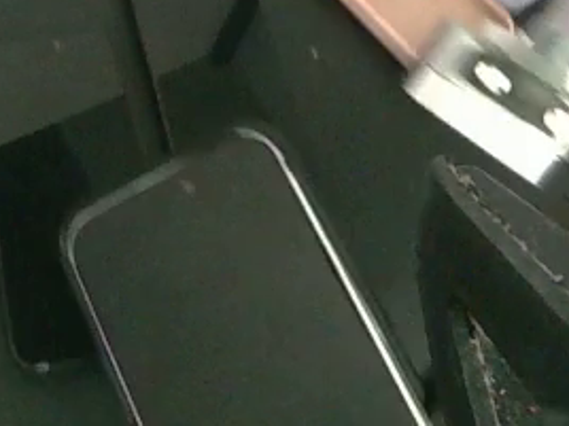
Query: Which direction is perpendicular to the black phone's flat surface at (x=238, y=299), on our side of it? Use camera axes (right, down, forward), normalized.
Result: (-0.17, 0.10, -0.98)
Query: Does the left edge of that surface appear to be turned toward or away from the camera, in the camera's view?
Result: away
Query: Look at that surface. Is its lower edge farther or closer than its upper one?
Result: farther
